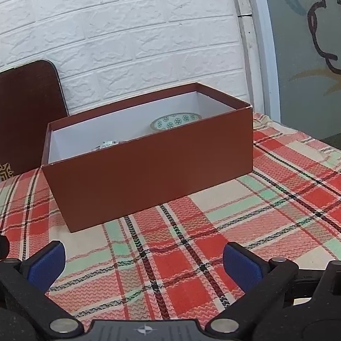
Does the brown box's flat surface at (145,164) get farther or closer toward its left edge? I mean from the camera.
Closer.
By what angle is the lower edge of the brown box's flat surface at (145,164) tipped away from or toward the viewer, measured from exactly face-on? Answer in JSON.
{"direction": "away", "degrees": 29}
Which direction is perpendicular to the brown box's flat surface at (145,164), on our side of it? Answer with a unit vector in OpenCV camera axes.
[0.35, 0.48, -0.80]
